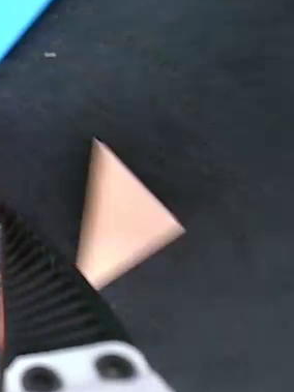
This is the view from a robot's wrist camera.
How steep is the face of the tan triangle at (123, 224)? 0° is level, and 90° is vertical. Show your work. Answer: Normal (right, down, forward): [0.32, 0.45, -0.83]
Up: [0.36, 0.46, -0.81]
Result: 2°
